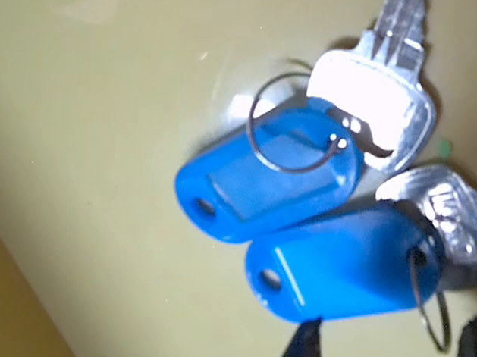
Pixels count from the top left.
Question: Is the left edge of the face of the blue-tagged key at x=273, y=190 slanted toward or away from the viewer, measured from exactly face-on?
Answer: Away

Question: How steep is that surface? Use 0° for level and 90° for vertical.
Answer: 3°

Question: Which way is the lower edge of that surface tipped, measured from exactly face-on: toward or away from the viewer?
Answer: Away

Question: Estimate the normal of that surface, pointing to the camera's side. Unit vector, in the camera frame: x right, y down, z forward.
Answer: [-0.50, 0.52, -0.69]

